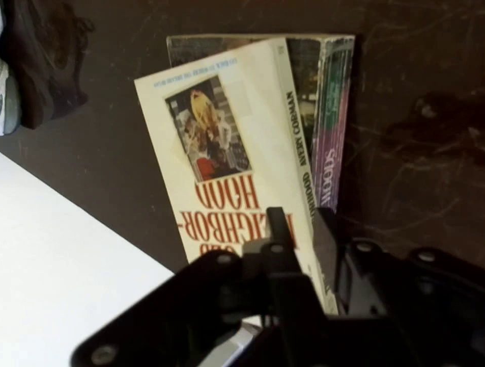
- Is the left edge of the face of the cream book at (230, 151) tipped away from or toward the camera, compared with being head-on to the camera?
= away from the camera
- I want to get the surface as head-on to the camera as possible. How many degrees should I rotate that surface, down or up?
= turn it 18 degrees up
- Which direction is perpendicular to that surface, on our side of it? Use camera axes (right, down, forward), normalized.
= x=-0.56, y=0.31, z=-0.76
